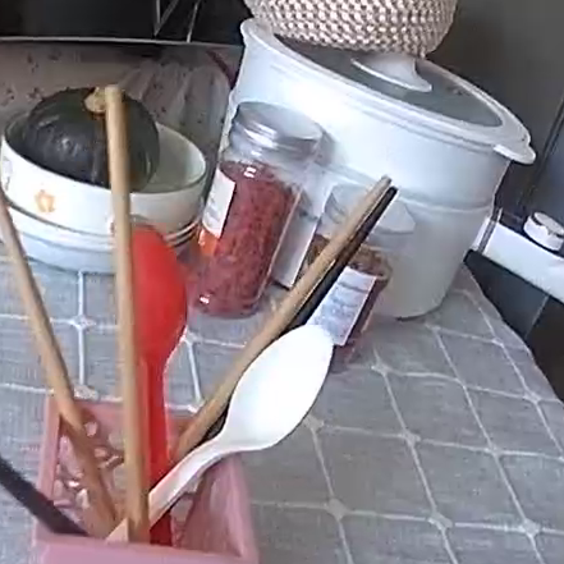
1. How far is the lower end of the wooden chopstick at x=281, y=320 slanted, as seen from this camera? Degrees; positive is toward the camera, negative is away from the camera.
10
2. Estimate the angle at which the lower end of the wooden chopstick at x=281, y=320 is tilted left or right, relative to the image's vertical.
left by 39°
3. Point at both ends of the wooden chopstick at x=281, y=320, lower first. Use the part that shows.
x=169, y=459 and x=392, y=182
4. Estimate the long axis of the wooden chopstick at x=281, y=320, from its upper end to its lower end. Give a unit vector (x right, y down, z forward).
(-0.62, 0.76, -0.21)
